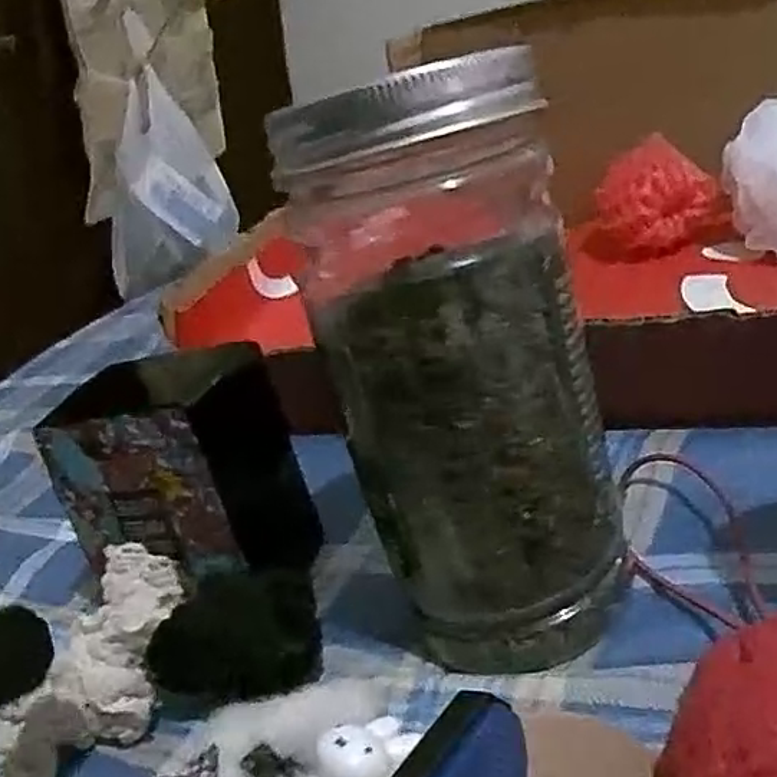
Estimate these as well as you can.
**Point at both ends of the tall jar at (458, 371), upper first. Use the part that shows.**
(409, 64) and (539, 671)

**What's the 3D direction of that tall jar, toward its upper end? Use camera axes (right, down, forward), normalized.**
x=-0.25, y=-0.91, z=-0.34

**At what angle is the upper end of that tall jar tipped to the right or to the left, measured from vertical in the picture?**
12° left

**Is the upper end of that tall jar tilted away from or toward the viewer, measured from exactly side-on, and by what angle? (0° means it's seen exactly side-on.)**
23° toward

